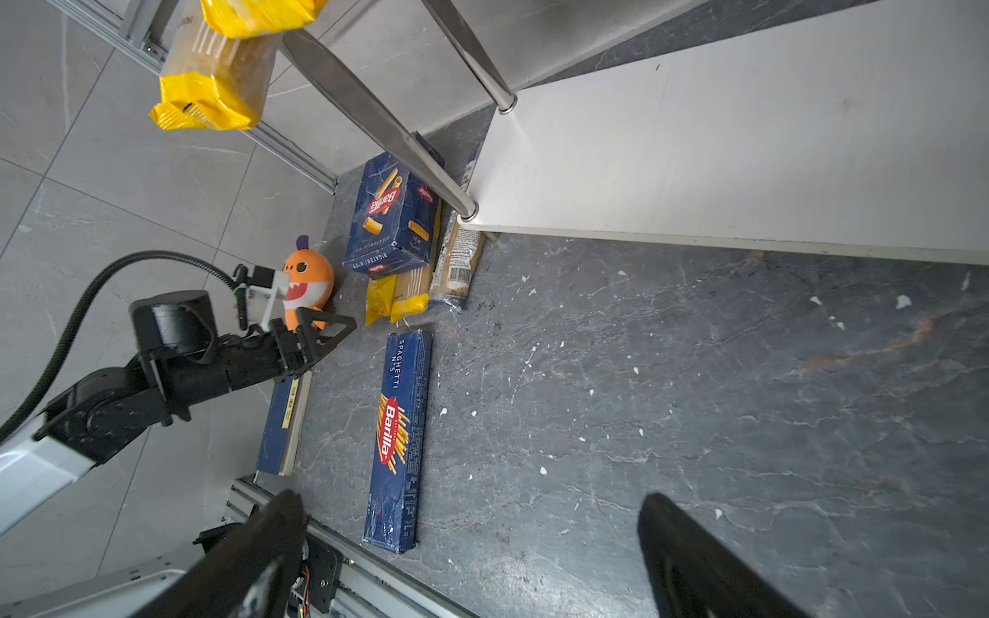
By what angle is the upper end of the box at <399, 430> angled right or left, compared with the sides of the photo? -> 5 deg right
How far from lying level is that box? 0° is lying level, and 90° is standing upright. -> 0 deg
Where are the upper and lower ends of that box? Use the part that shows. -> <408, 329> and <389, 552>
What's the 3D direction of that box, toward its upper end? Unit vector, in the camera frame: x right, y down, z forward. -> [-0.01, -0.93, 0.37]
